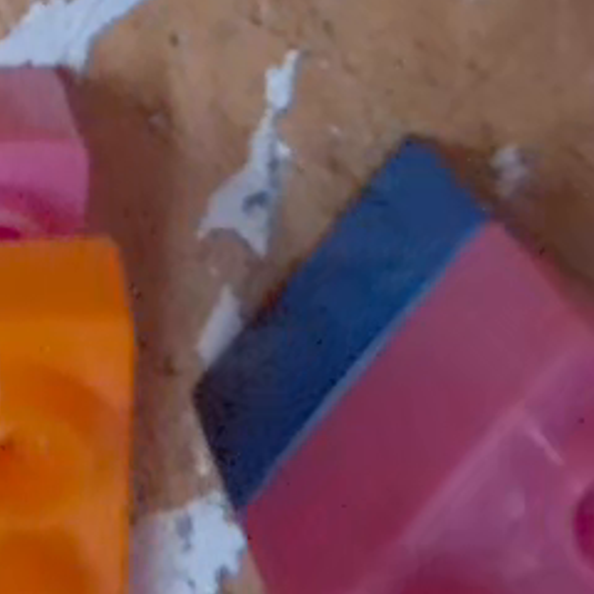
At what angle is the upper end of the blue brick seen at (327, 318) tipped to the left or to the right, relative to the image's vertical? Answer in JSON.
{"direction": "right", "degrees": 40}
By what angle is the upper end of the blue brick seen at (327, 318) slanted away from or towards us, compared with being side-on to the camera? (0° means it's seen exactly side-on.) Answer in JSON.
{"direction": "towards", "degrees": 8}
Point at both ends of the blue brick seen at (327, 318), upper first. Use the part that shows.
(453, 165) and (200, 470)
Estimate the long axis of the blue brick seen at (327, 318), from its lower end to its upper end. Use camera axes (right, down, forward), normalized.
(0.66, -0.74, -0.14)
